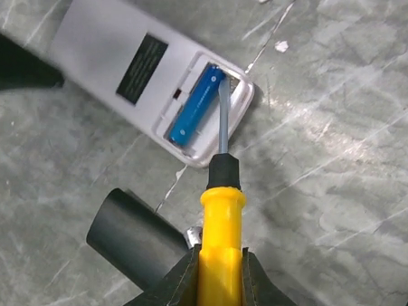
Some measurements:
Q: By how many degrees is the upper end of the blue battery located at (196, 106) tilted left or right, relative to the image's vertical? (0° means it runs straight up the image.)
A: 30° right
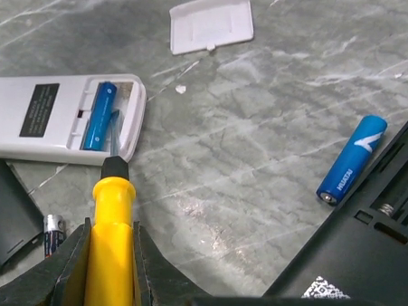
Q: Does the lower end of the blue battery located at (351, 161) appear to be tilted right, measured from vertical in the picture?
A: nope
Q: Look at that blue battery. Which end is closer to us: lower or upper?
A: lower
